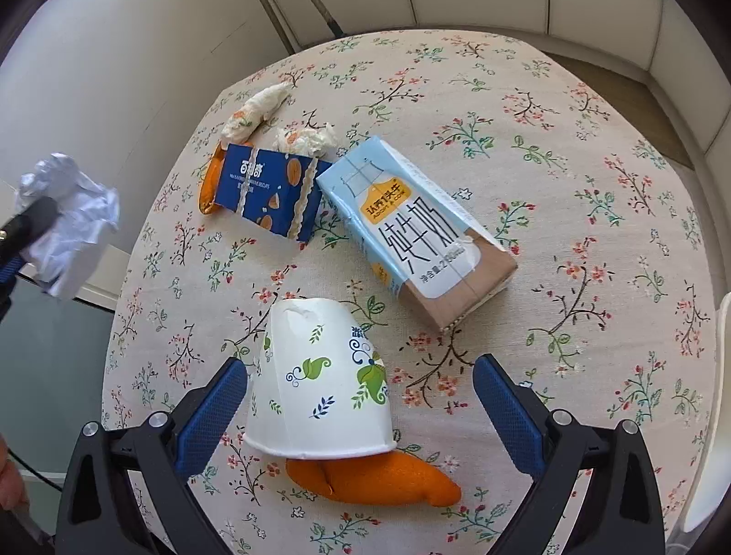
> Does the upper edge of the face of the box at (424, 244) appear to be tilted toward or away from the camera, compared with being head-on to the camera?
away
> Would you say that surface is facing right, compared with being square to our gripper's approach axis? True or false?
false
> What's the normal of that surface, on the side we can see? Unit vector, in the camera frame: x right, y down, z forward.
[-0.36, -0.28, -0.89]
